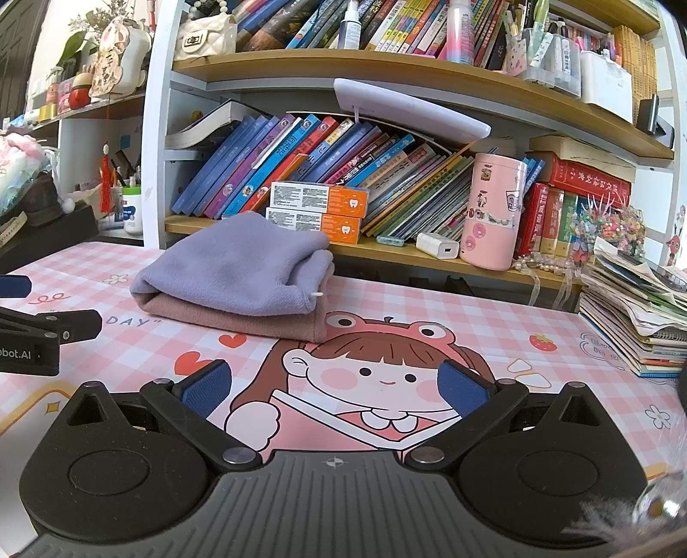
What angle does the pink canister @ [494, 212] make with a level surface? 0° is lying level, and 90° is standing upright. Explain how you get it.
Ends: lower [485, 269]; upper [499, 155]
Axis, upper to lower (right, down, forward): (-0.06, 0.95, 0.30)
Up: (0.11, -0.93, -0.35)
Result: 86°
